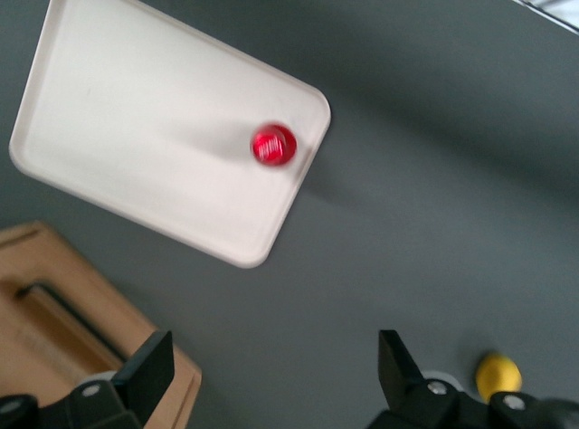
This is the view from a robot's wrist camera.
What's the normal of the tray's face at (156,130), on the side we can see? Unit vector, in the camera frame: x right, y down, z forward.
[0.01, 0.22, -0.98]
